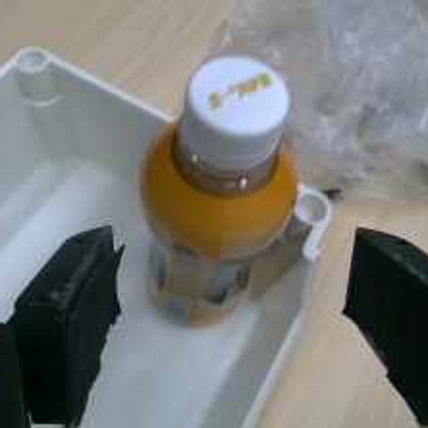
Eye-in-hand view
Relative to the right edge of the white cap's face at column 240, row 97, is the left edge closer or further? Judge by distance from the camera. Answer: Closer.
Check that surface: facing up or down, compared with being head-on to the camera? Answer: Up.
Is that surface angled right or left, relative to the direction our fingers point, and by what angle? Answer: 7° right.
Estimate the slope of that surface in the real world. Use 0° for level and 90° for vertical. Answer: 2°.
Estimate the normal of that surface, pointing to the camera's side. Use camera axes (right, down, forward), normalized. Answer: x=0.13, y=-0.42, z=-0.90
